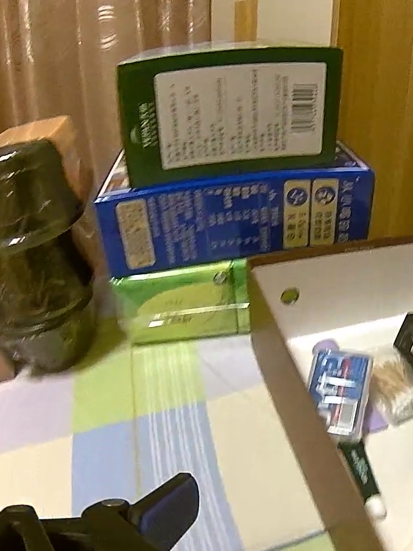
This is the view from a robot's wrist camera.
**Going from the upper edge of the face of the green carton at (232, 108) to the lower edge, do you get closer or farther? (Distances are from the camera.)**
farther

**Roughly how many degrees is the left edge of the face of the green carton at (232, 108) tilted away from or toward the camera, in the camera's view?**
5 degrees toward

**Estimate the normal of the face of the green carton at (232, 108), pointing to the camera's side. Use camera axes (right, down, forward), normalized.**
[0.06, 0.53, -0.85]

